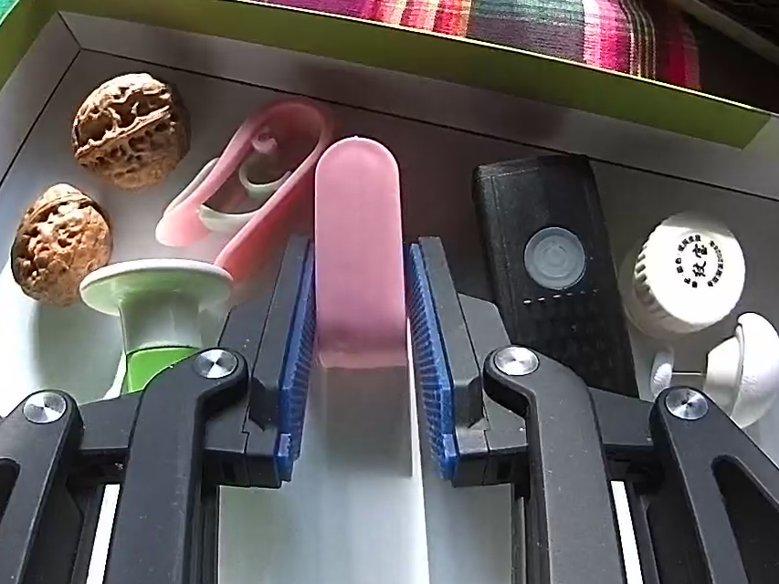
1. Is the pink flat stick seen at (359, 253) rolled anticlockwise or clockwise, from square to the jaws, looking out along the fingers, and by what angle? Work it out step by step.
Ends: upper (355, 138); lower (362, 368)
Axis, lower to upper (right, down, forward): x=-0.04, y=-0.99, z=0.09
Fingers: x=-0.05, y=-0.54, z=0.84
Result: anticlockwise by 2 degrees
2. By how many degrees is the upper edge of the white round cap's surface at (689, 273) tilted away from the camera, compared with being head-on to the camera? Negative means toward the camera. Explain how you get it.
Normal (right, down, forward): x=-0.04, y=-0.24, z=-0.97
Result: 18
